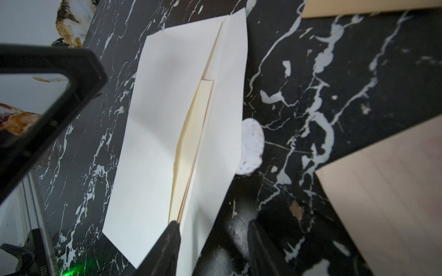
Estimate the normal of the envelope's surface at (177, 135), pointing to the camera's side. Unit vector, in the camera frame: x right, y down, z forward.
[-0.43, -0.17, -0.89]
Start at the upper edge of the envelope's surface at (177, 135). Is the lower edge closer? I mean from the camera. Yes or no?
yes
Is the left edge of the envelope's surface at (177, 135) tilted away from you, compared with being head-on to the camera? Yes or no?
yes
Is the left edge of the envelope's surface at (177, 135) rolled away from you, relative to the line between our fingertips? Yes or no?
yes
